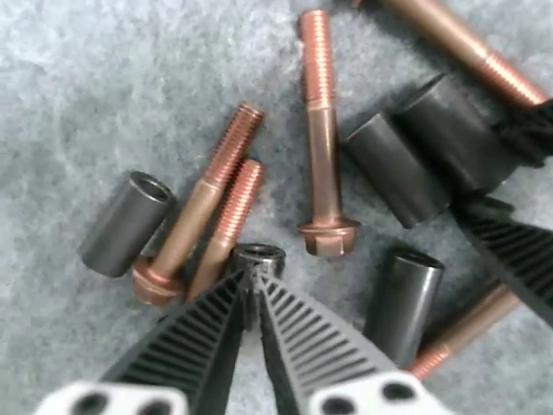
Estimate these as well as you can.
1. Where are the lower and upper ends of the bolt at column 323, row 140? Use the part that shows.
column 331, row 257 and column 314, row 9
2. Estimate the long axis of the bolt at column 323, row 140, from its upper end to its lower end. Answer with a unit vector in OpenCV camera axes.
[0.09, 0.98, 0.18]
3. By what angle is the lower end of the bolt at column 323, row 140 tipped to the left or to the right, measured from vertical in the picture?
4 degrees right.
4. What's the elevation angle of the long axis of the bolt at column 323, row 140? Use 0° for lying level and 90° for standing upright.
4 degrees.
